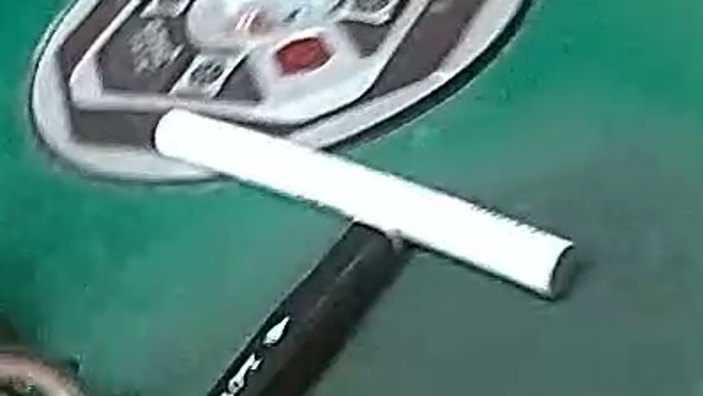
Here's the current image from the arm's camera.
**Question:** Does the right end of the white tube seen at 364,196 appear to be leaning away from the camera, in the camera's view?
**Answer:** no

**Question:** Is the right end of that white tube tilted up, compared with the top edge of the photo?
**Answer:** no

